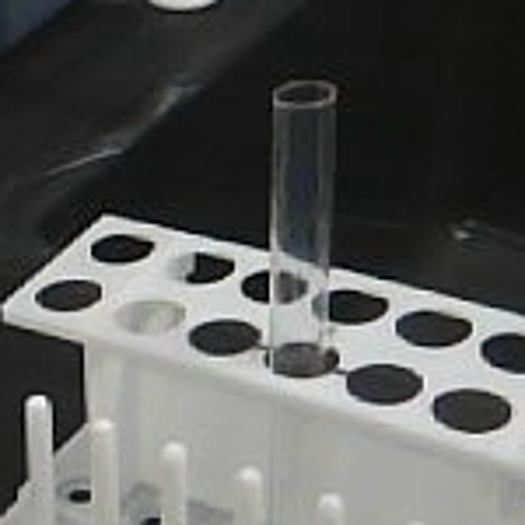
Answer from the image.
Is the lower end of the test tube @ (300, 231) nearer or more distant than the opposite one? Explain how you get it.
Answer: Ends: lower (298, 376); upper (303, 81)
Axis, upper to lower (right, down, forward): x=0.02, y=0.78, z=0.62
Result: More distant
